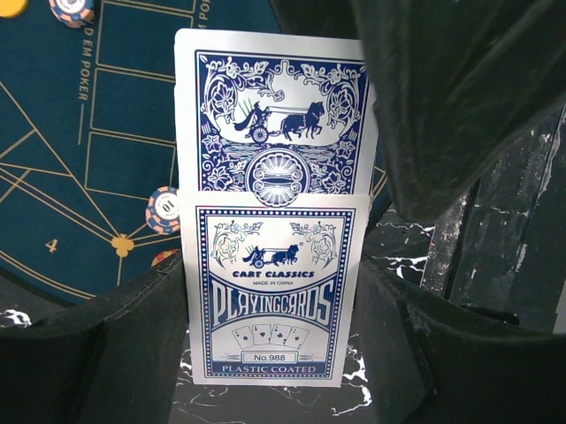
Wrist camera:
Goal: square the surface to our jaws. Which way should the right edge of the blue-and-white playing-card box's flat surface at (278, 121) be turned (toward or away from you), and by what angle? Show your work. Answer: Normal (right, down, forward): (0.05, 0.36, -0.93)
Line between the fingertips: (1.00, 0.01, 0.02)
Result: Turn it 2 deg toward me
